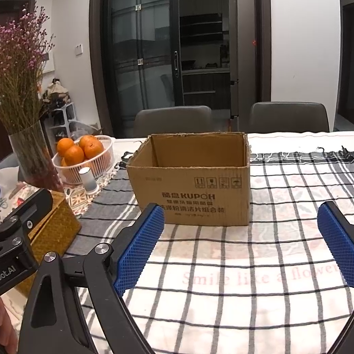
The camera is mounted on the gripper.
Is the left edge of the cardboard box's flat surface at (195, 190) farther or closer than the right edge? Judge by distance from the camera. farther
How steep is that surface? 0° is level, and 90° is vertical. 88 degrees
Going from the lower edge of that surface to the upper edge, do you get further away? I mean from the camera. no
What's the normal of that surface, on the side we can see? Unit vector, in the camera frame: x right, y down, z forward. (-0.26, 0.58, -0.77)
